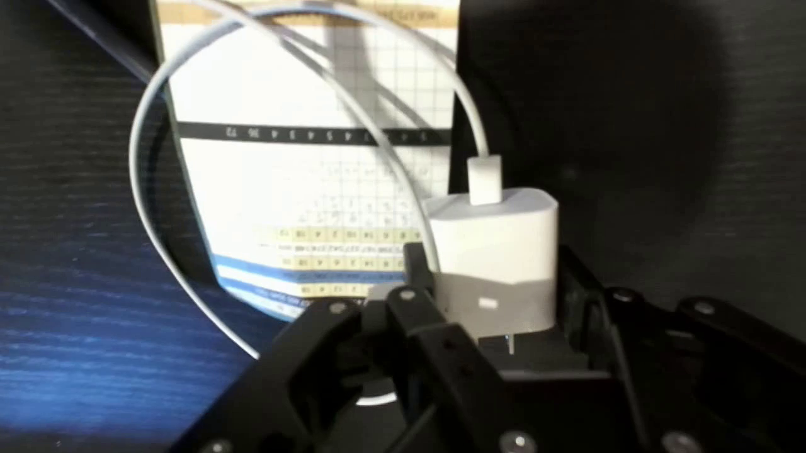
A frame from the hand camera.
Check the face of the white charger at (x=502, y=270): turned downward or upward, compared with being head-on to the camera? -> downward
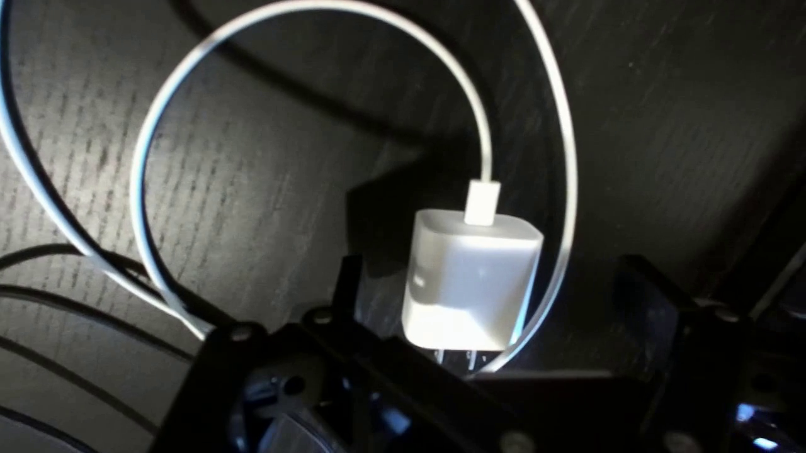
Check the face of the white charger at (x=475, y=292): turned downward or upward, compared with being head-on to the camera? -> downward
